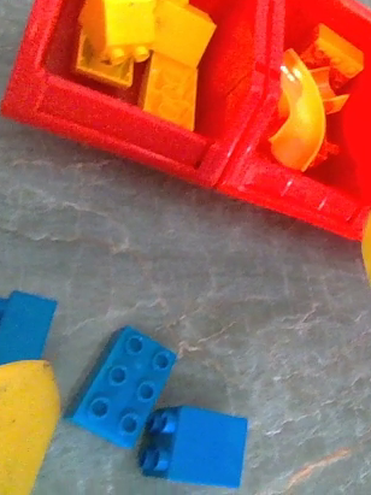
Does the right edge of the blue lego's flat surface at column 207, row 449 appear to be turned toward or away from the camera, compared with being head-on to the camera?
Away from the camera.
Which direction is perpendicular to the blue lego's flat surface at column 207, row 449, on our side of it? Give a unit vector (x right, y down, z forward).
(0.42, -0.28, -0.86)
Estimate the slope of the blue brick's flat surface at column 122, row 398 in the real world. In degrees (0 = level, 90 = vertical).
1°.
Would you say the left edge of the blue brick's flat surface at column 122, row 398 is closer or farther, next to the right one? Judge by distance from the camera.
Closer.
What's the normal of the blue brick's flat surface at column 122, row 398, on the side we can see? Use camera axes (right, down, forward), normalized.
(0.45, -0.30, -0.84)
